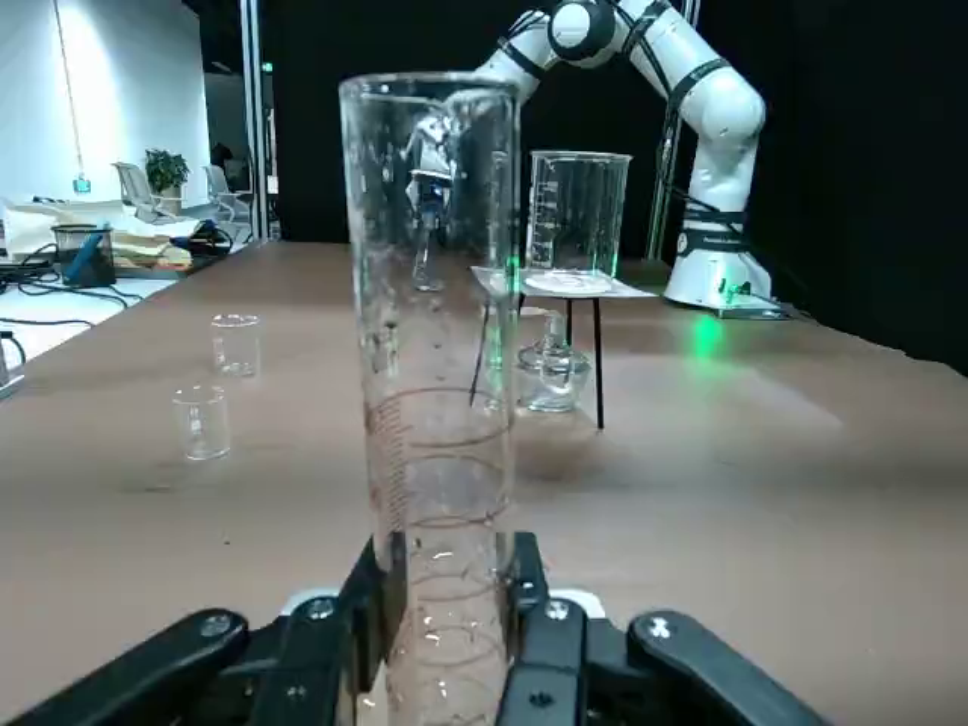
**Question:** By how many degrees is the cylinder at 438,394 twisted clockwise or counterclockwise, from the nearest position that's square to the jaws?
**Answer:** CCW by 1 deg.

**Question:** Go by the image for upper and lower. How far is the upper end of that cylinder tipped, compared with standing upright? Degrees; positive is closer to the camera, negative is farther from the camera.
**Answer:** -4

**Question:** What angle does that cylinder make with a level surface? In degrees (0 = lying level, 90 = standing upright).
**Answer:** 84 deg.

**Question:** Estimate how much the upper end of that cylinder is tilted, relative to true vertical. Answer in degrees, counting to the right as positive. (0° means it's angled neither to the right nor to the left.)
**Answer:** -5

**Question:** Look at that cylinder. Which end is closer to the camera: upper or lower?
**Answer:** Upper.

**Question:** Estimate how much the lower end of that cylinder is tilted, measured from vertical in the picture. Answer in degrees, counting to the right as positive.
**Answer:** 3

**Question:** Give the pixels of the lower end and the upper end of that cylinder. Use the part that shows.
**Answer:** 456,725 and 422,74

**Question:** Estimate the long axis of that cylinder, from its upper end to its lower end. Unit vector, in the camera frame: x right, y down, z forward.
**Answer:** (0.03, 0.97, 0.26)

